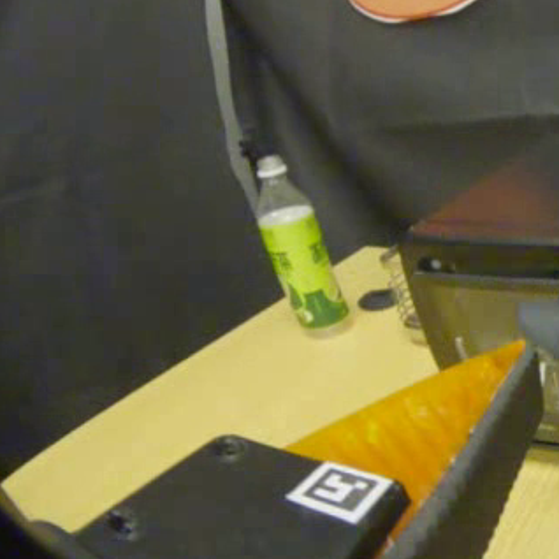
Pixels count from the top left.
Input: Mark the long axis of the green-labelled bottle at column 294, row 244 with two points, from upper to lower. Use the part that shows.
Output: column 268, row 157 and column 329, row 329
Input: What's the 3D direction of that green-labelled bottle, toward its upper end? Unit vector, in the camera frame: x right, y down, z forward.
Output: [-0.31, -0.94, -0.13]
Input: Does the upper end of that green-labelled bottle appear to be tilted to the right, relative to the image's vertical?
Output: no
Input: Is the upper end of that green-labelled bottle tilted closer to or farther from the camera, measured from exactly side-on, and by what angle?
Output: closer by 5°
